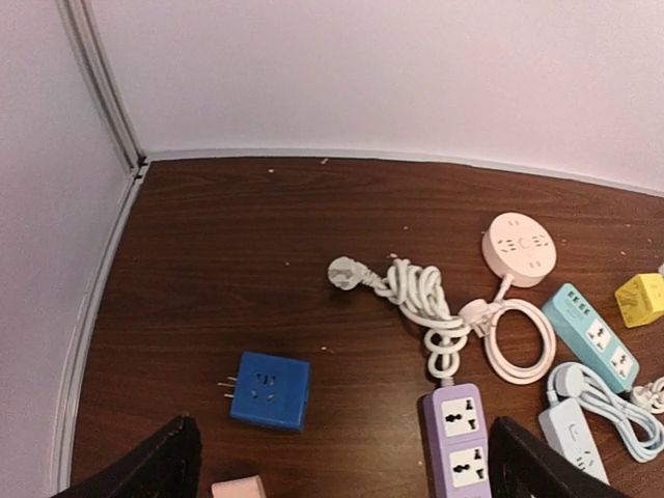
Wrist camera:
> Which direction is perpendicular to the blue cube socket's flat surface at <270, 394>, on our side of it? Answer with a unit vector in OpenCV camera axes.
(0.02, -0.55, -0.83)
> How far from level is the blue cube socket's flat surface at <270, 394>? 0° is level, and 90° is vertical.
2 degrees
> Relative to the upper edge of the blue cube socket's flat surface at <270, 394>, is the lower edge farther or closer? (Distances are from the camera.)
Closer
